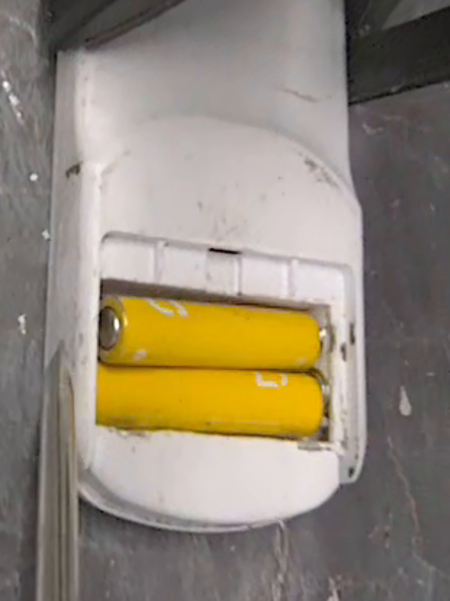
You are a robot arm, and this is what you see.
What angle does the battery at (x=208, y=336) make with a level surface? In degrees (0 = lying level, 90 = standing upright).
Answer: 10°
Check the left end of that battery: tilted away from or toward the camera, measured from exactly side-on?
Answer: Toward
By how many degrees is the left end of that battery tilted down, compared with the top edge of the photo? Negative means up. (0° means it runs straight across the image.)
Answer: -3
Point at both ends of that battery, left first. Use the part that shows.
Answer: (x=97, y=330) and (x=323, y=343)
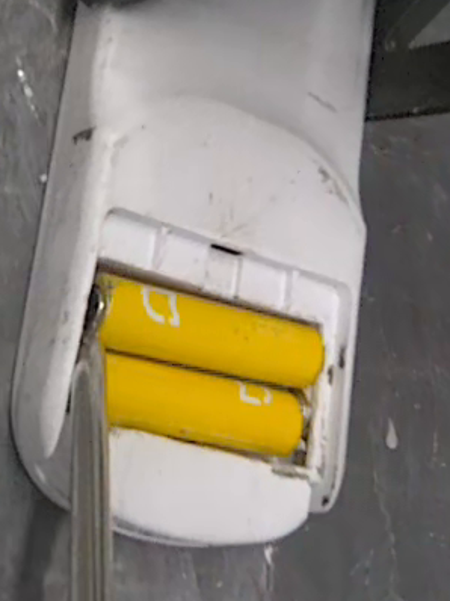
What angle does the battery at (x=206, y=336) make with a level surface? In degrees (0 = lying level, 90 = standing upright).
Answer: 15°
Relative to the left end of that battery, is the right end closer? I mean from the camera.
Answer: No
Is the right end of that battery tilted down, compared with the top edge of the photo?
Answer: Yes
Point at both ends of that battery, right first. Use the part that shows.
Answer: (x=323, y=365) and (x=93, y=307)
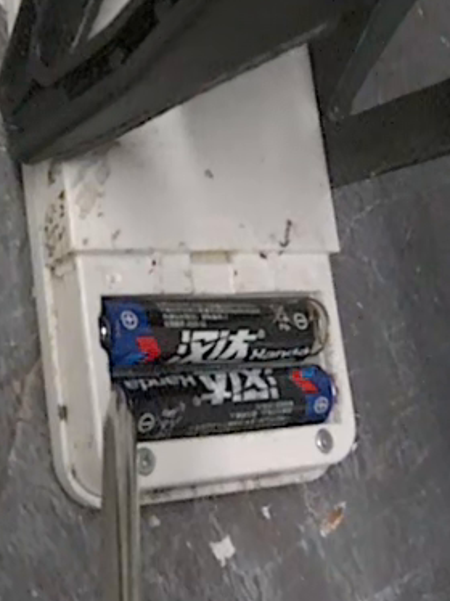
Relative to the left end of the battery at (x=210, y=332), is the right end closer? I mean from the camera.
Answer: No
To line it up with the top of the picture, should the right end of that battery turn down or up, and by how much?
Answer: Turn it down by 1°
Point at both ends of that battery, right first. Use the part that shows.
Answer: (x=324, y=330) and (x=98, y=333)
